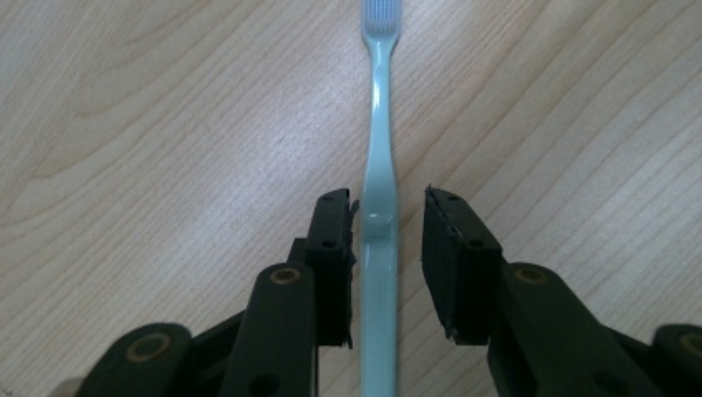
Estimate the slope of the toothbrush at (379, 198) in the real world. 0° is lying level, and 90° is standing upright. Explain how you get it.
Ends: upper (381, 0); lower (376, 396)
Axis, lower to upper (right, down, forward): x=0.00, y=-0.99, z=-0.12
Up: x=-0.07, y=0.15, z=-0.99
Result: 2 degrees

